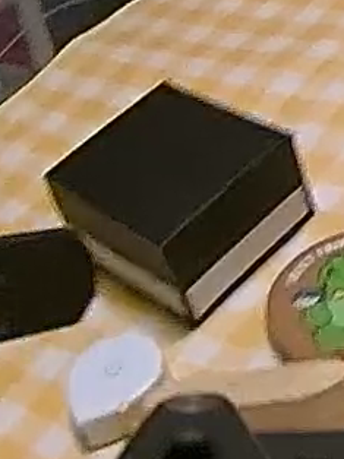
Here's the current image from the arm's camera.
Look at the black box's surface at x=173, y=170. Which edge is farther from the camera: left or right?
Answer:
left
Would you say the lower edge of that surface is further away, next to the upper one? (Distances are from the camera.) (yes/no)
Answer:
no
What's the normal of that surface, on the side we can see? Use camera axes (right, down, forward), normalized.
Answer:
[-0.36, -0.75, -0.55]
